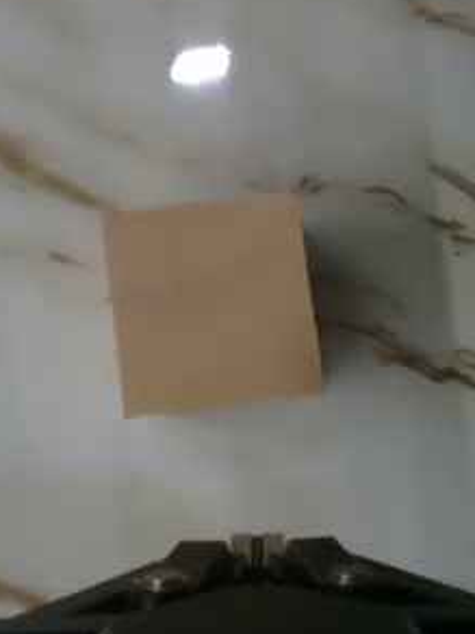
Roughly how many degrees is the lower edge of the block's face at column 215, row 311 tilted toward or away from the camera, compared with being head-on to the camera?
toward the camera by 2°
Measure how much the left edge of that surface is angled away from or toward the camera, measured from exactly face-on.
away from the camera by 2°
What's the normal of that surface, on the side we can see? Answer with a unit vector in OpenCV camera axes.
x=-0.01, y=-0.04, z=-1.00
